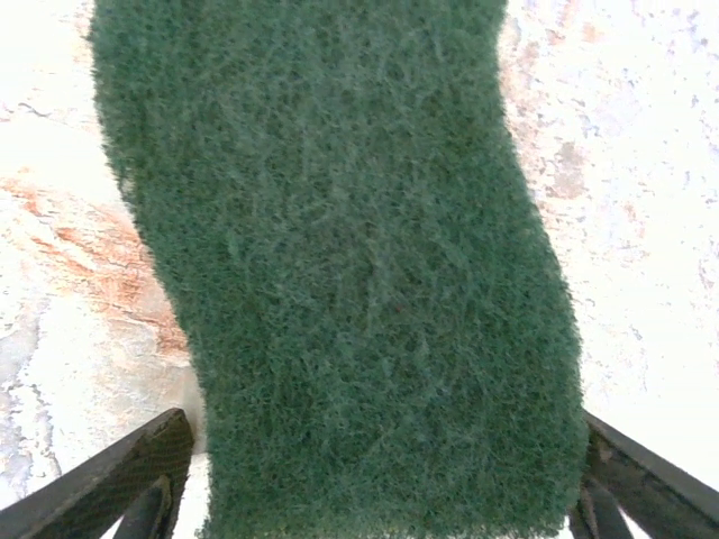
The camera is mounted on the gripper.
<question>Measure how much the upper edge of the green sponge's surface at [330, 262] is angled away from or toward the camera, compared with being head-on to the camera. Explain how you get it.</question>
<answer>Normal (right, down, forward): [0.00, 0.09, -1.00]
Result: Toward by 4 deg</answer>
